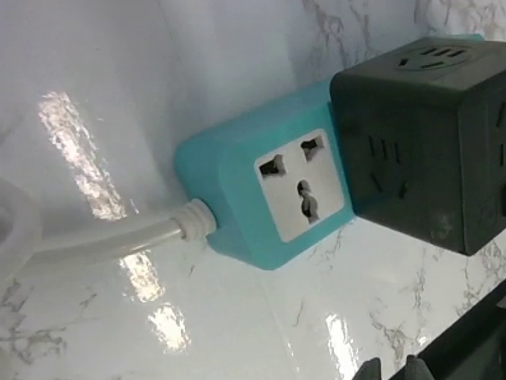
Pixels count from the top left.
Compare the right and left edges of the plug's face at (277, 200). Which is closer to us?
left
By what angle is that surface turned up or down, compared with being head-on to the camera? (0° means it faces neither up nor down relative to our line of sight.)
down by 9 degrees
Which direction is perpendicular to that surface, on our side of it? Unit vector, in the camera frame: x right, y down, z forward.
x=0.52, y=0.12, z=-0.84
